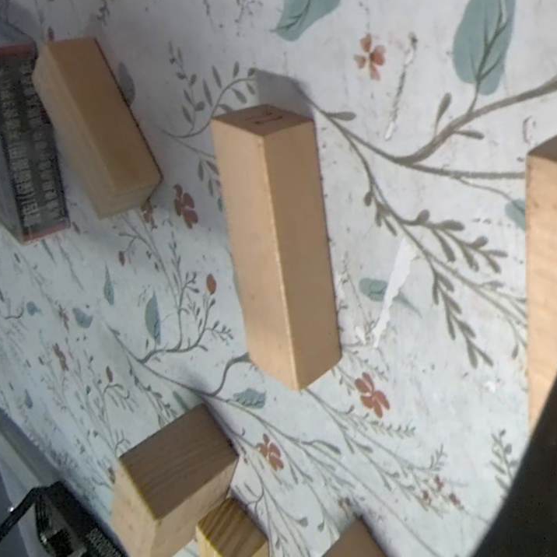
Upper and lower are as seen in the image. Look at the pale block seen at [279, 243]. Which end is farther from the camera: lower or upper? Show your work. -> Ends: upper [263, 105]; lower [296, 391]
Axis, lower to upper (right, down, forward): x=-0.16, y=-0.84, z=-0.52
Result: Lower.
